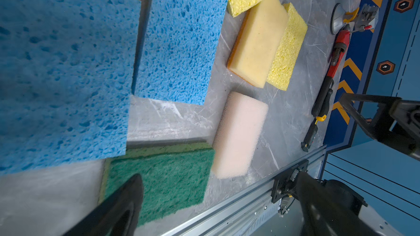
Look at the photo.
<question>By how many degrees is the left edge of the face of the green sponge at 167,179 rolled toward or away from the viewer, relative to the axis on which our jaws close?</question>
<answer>Toward by 40 degrees.</answer>
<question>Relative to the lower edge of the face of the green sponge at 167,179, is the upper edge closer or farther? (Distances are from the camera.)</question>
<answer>Closer.</answer>
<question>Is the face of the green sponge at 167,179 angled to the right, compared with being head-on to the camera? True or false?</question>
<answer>True.</answer>
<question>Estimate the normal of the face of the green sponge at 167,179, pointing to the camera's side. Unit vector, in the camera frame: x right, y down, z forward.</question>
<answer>(0.60, 0.32, -0.73)</answer>
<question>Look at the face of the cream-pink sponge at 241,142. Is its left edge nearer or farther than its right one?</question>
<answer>Nearer.</answer>
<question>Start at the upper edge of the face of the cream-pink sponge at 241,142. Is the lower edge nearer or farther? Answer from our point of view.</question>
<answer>Farther.</answer>
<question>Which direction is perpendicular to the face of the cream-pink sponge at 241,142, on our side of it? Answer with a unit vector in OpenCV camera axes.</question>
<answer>(0.56, 0.30, -0.77)</answer>
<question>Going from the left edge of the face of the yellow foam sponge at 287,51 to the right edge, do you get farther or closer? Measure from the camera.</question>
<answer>Farther.</answer>
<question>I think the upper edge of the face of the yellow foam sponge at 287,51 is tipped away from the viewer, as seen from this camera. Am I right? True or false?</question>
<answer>False.</answer>
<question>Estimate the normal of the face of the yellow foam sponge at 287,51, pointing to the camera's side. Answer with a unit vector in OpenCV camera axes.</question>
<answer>(0.57, 0.34, -0.75)</answer>
